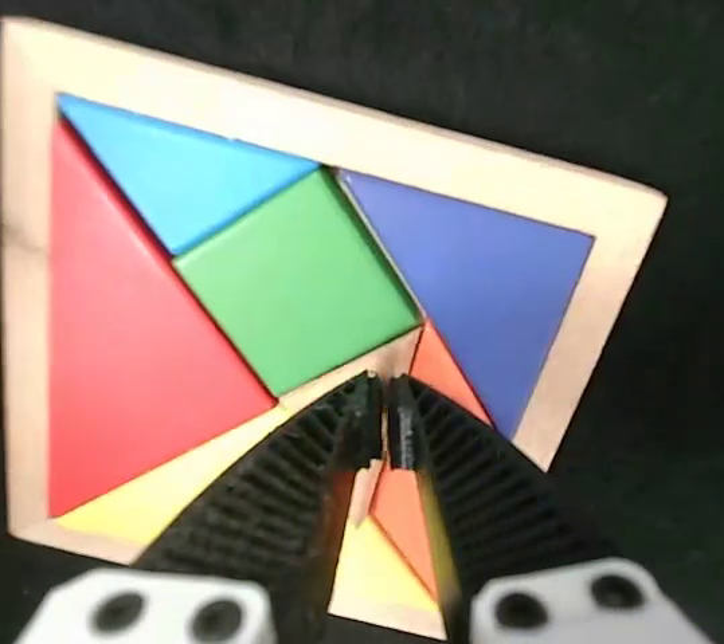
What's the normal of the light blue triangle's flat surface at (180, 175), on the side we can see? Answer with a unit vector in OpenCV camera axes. (-0.15, 0.38, -0.91)
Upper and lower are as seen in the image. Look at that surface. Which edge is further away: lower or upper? Lower.
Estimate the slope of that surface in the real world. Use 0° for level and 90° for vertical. 0°.
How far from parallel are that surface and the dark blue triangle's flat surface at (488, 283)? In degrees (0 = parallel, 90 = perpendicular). 2°.
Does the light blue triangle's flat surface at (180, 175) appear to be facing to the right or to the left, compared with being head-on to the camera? Left.
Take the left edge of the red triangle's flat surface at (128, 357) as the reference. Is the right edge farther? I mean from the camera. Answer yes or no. No.
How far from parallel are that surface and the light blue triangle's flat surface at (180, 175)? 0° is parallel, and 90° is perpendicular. 1°.
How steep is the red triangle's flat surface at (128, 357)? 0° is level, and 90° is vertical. 1°.
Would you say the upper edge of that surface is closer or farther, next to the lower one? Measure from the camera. Closer.
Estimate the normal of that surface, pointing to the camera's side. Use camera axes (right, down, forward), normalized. (-0.16, 0.39, -0.91)
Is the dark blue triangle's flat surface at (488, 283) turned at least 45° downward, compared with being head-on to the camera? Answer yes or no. No.
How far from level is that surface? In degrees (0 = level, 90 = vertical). 2°.
